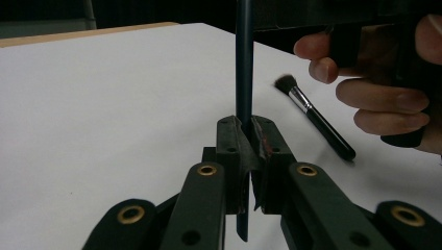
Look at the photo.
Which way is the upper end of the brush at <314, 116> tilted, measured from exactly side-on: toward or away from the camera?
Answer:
away from the camera
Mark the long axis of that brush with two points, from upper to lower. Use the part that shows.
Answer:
<280, 77> and <351, 159>
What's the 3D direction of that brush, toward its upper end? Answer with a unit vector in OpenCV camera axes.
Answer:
(-0.22, -0.63, 0.75)
